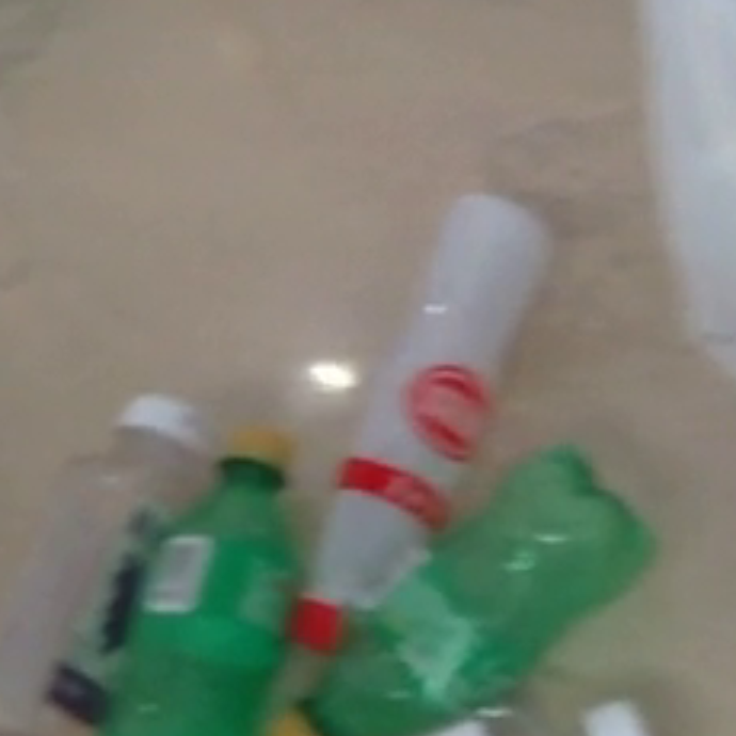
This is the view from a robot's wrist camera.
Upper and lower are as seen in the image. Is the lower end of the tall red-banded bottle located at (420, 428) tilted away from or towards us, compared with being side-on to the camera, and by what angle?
towards us by 15 deg
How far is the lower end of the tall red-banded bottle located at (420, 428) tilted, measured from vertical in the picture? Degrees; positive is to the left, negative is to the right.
23
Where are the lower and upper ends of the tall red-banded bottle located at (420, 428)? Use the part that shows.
(321, 656) and (518, 202)
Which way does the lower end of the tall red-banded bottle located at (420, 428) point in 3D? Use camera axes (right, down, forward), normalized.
(-0.40, 0.88, -0.27)
